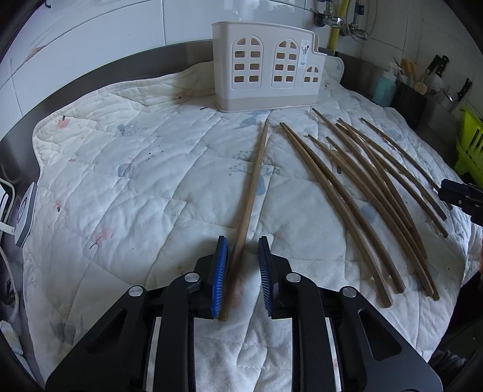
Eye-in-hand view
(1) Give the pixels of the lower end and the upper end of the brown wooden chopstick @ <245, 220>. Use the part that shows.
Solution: <221, 320> and <267, 118>
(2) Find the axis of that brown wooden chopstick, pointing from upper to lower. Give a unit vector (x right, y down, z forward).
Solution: (-0.20, 0.76, -0.62)
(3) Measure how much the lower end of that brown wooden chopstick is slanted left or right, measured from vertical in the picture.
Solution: Left by 13°.
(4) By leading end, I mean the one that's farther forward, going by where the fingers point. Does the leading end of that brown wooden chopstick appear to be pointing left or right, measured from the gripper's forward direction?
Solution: Right.
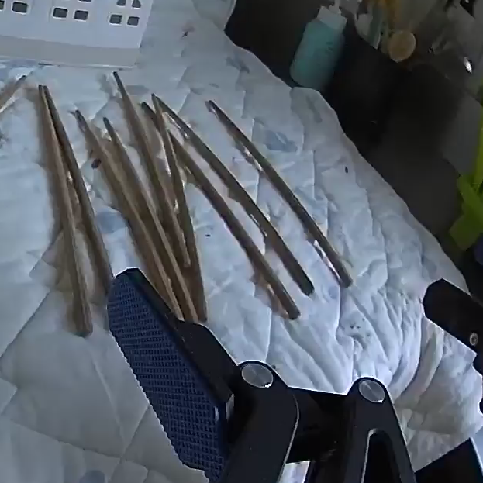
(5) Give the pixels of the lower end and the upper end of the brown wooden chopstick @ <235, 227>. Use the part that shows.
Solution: <295, 319> and <168, 138>
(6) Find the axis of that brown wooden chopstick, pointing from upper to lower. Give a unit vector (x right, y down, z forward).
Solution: (0.55, 0.73, -0.40)
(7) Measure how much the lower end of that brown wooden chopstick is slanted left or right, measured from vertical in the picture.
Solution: Right by 35°.
